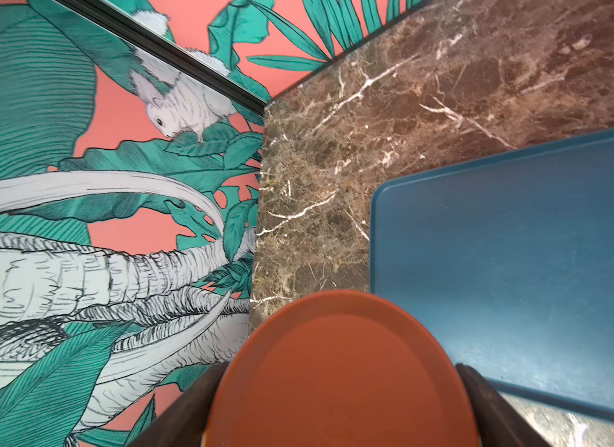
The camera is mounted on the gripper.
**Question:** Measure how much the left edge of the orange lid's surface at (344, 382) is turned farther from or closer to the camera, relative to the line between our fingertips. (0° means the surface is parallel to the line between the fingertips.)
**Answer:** Farther by 3°

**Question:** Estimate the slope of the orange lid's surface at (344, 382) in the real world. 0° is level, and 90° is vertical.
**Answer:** 38°

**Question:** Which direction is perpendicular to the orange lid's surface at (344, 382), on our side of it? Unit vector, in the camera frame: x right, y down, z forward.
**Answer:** x=-0.17, y=-0.44, z=-0.88

